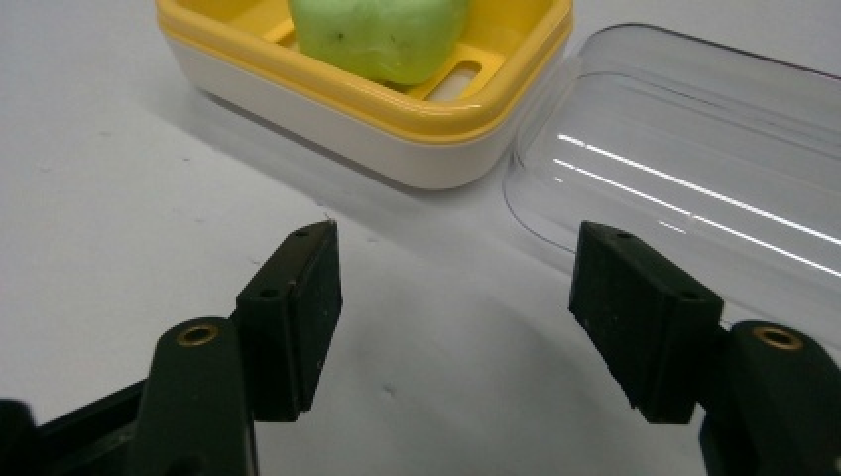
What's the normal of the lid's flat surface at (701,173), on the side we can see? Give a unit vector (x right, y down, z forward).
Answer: (0.01, -0.56, -0.83)
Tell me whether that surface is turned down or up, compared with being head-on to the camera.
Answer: Up.
